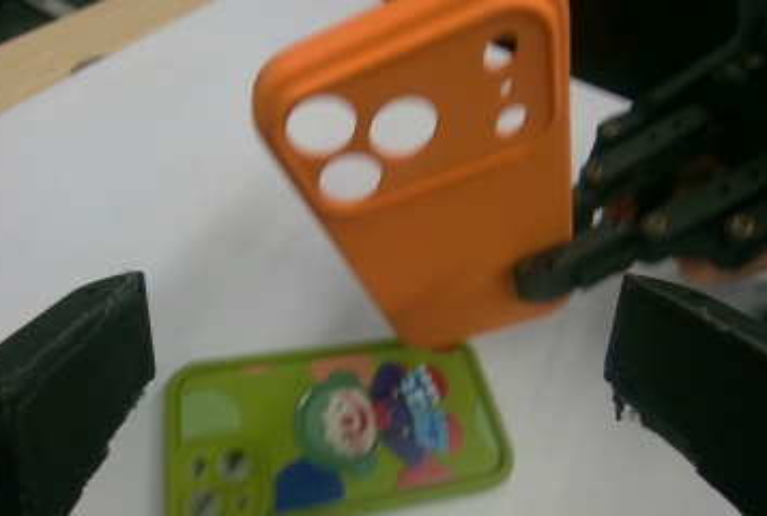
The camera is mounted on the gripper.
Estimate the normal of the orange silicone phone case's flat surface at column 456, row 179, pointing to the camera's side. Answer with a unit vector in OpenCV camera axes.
x=0.18, y=0.78, z=-0.60
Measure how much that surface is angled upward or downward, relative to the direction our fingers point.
downward by 34°
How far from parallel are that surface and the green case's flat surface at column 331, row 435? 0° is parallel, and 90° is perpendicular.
87°
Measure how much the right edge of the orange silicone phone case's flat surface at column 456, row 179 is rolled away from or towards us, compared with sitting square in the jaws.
away from us by 7°
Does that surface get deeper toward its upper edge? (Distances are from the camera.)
no
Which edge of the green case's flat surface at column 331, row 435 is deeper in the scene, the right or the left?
the right edge
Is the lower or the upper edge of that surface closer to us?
the lower edge
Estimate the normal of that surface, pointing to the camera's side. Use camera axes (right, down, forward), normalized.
x=0.23, y=-0.58, z=-0.78
